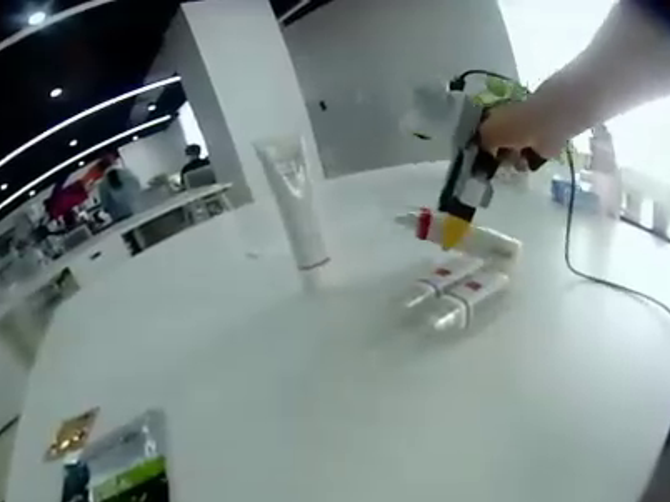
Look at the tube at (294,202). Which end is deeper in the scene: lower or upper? lower
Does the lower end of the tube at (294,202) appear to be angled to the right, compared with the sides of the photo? yes
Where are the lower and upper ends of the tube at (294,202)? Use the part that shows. (314,269) and (273,136)
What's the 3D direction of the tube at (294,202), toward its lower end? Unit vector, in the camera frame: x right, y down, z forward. (0.21, 0.93, 0.30)
